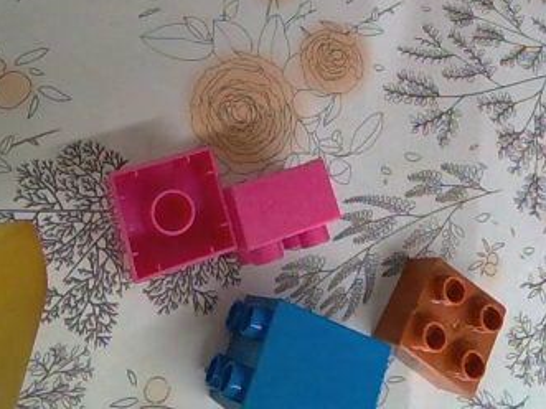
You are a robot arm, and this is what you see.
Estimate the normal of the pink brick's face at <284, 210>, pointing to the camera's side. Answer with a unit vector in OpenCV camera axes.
[0.32, -0.11, -0.94]
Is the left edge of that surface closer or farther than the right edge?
Closer
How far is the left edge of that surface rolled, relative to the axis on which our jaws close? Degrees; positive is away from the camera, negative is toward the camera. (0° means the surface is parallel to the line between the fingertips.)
-21
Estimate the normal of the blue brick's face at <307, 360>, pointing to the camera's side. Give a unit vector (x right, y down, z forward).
[0.32, -0.08, -0.94]
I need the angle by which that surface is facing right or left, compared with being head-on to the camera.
Right by 21°
